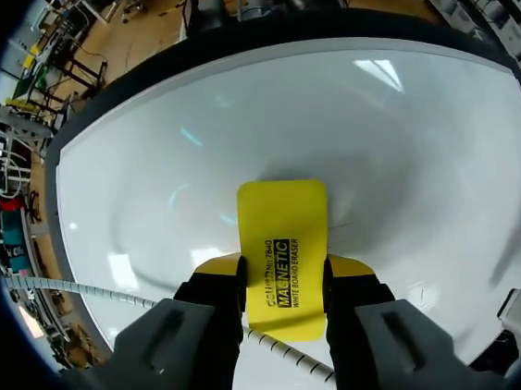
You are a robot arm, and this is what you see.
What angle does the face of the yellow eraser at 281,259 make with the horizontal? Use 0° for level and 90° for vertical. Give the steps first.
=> Normal (right, down, forward): [-0.15, -0.04, -0.99]
Up: [-0.16, 0.02, -0.99]
Result: 4°.
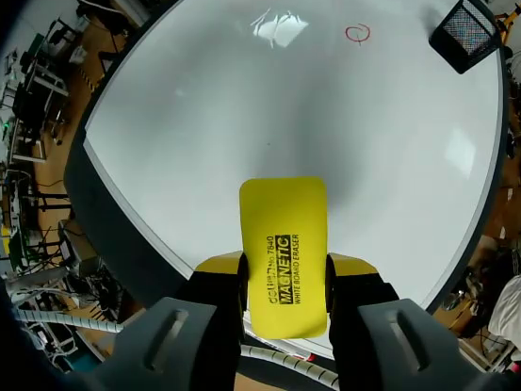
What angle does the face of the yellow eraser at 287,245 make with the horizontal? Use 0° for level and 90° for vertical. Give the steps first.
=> Normal (right, down, forward): [-0.10, -0.12, -0.99]
Up: [-0.18, 0.05, -0.98]
Result: 11°.
